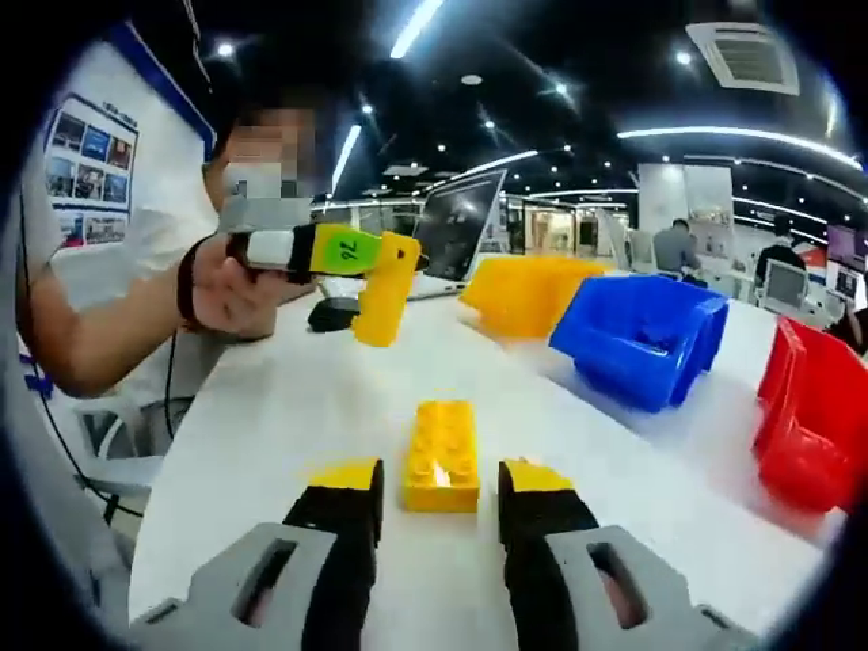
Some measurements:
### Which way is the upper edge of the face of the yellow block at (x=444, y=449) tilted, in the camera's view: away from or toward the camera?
Away.

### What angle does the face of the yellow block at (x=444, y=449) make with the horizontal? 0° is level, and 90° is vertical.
3 deg.

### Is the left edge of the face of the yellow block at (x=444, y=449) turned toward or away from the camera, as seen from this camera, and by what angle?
Away by 1 deg.

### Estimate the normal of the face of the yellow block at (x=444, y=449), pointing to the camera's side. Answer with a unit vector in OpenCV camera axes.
x=-0.03, y=-0.93, z=-0.36

